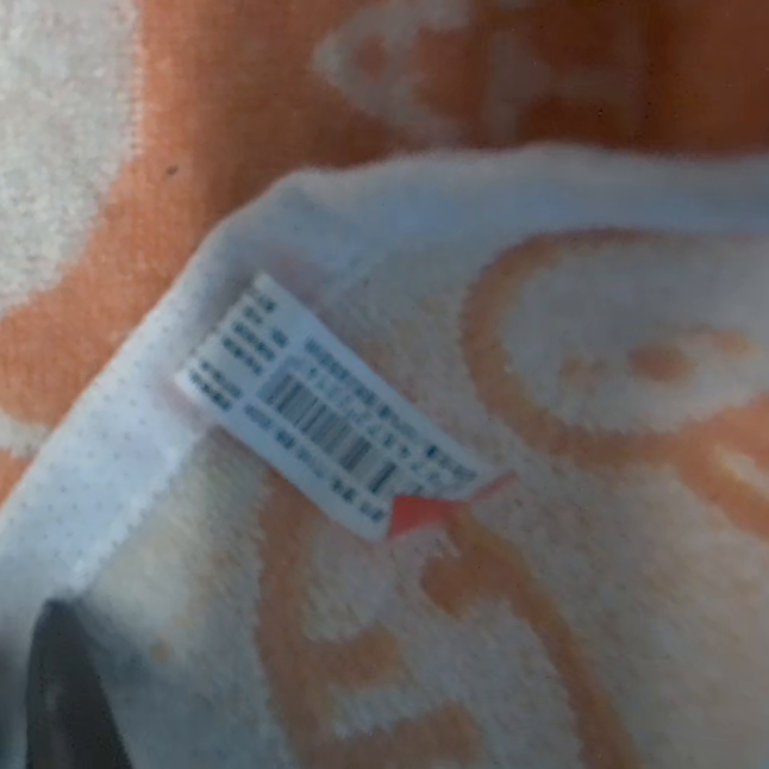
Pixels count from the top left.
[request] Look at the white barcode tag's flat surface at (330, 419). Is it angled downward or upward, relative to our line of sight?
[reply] Downward
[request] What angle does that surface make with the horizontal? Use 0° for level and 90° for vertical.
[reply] 2°
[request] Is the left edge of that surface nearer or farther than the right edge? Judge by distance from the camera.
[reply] Nearer
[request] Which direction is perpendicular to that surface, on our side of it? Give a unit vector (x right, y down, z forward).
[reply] x=0.56, y=0.27, z=-0.78
